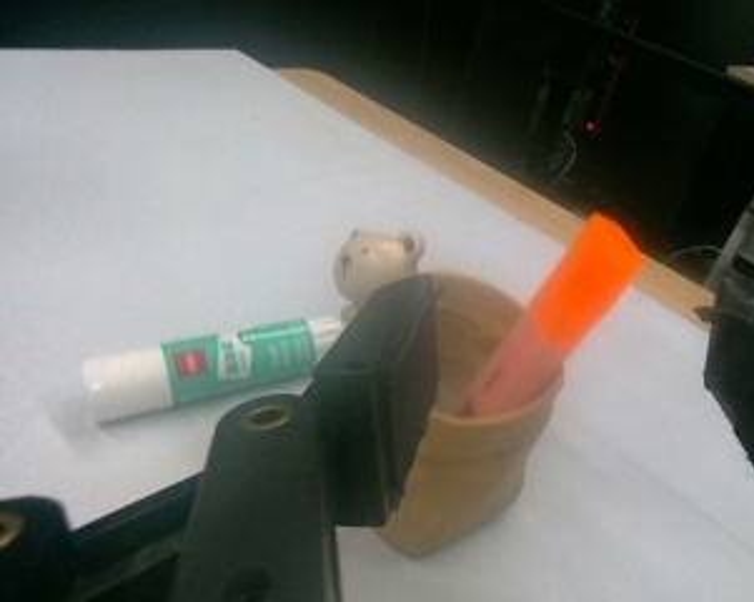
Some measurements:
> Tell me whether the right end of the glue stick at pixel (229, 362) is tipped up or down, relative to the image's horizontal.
Up.
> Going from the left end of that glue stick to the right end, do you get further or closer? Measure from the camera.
Further.
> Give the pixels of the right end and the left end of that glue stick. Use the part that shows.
(344, 334) and (87, 396)
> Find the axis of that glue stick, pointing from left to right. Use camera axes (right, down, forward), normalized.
[0.90, -0.20, 0.39]
